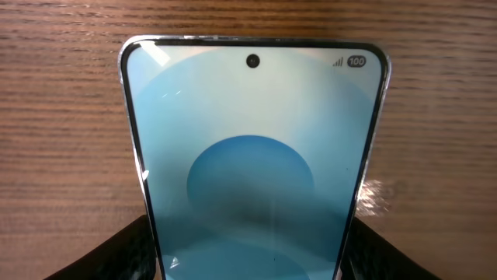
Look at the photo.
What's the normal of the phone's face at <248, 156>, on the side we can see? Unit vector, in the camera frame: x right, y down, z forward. [0.00, 0.38, -0.92]
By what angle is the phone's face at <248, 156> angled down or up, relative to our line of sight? 26 degrees down
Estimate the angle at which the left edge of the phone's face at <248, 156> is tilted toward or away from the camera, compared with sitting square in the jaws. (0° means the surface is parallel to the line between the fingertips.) 0 degrees
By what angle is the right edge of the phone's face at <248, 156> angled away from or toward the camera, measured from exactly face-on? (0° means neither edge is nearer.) 0 degrees
